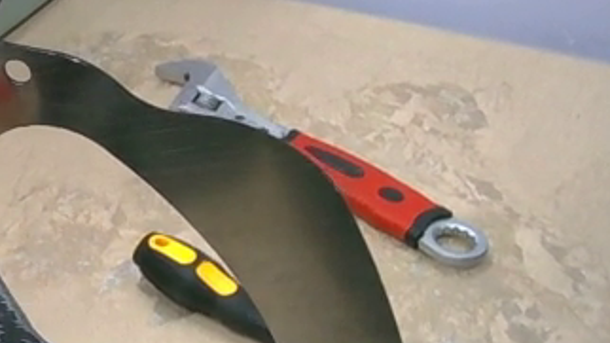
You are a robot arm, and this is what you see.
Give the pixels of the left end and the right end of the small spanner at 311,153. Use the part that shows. 160,61 and 483,258
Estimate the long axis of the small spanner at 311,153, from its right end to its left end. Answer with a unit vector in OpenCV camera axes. x=-0.70, y=-0.48, z=0.53
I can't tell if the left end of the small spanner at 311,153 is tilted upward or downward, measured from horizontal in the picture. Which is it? up
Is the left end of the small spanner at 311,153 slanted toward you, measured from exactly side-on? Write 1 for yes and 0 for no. 0
